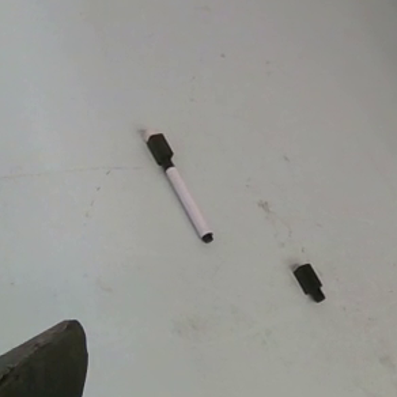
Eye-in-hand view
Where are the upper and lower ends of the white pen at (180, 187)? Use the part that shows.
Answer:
(149, 131) and (209, 241)
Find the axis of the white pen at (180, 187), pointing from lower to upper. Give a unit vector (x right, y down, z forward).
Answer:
[-0.44, -0.82, 0.37]
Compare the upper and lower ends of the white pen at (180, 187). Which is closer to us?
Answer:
Lower.
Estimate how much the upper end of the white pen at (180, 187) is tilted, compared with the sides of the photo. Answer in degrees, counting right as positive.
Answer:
-28
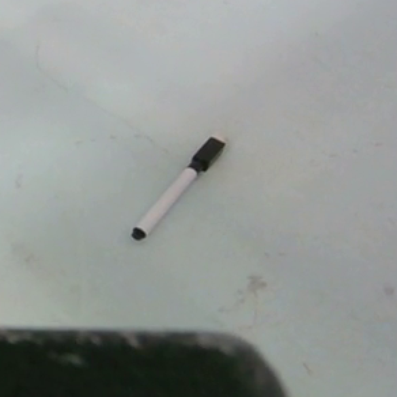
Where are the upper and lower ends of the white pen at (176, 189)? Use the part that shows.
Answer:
(221, 138) and (134, 238)
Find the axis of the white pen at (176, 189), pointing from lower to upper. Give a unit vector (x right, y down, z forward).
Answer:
[0.51, -0.68, 0.53]
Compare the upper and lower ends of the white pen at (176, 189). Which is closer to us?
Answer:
Lower.
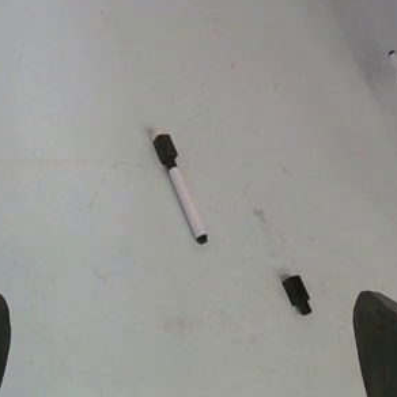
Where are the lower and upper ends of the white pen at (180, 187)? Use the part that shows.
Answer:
(203, 244) and (157, 130)
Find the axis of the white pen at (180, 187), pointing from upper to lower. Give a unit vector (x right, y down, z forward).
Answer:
[0.36, 0.86, -0.36]
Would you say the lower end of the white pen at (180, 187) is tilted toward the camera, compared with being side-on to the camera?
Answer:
Yes.
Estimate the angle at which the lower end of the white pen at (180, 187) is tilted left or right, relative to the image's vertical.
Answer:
Right by 22°.
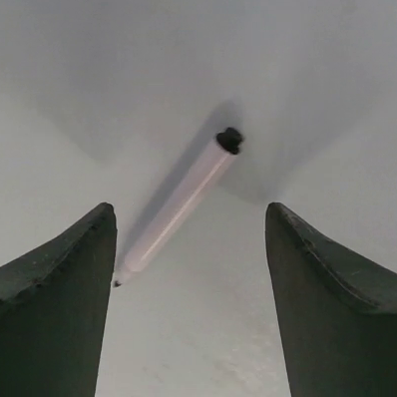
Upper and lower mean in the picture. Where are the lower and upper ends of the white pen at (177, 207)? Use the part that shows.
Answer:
(114, 286) and (238, 131)
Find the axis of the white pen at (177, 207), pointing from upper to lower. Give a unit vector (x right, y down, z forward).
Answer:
[-0.54, 0.66, 0.52]
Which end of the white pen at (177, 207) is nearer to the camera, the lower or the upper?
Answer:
Upper.
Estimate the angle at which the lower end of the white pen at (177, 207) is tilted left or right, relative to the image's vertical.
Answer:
Left by 39°.
